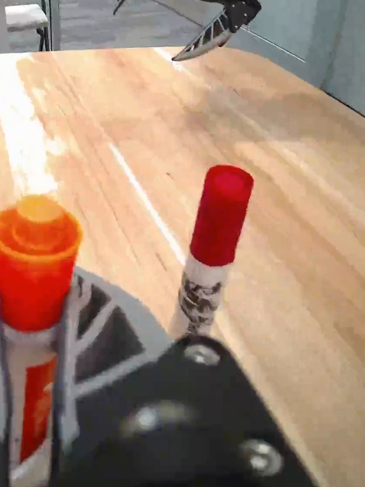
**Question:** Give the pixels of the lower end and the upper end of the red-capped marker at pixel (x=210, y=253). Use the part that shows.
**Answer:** (x=186, y=342) and (x=232, y=165)

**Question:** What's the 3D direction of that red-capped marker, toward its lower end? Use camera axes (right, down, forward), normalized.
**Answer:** x=-0.17, y=0.76, z=0.63

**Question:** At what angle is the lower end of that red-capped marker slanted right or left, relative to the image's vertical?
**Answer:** 14 deg left

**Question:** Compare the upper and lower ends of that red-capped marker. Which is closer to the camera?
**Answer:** The upper end

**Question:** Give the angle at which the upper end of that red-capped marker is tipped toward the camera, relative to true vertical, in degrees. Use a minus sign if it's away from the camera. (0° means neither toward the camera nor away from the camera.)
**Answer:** -3

